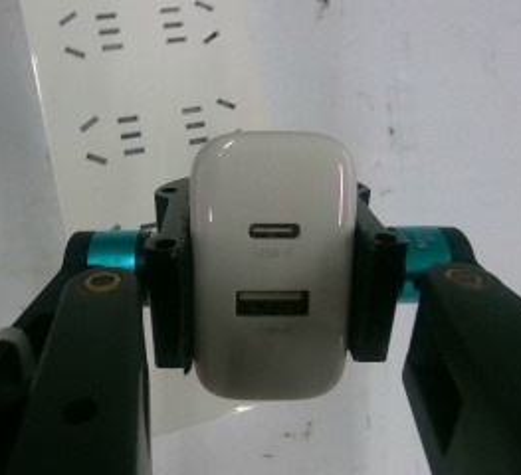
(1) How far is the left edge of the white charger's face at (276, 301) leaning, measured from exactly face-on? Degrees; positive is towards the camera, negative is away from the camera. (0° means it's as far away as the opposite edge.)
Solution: 5
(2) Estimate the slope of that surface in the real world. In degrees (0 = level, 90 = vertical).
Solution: 20 degrees
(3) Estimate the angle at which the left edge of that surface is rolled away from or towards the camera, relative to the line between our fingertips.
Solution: 2 degrees away
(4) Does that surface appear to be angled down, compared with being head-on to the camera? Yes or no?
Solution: yes
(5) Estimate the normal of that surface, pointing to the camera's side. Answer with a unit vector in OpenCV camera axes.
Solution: [0.06, 0.16, -0.99]
